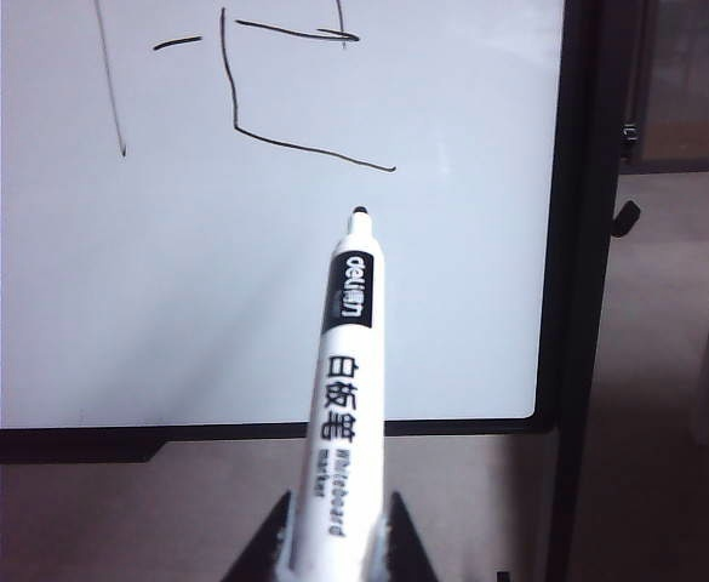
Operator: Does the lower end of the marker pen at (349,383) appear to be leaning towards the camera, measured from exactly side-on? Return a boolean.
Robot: true
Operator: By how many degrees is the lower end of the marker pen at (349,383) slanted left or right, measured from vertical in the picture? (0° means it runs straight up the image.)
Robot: left by 4 degrees
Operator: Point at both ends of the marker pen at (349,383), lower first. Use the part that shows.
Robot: (334,581) and (363,207)
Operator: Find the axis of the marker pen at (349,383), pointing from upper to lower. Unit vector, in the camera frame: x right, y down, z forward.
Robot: (-0.05, 0.66, -0.75)
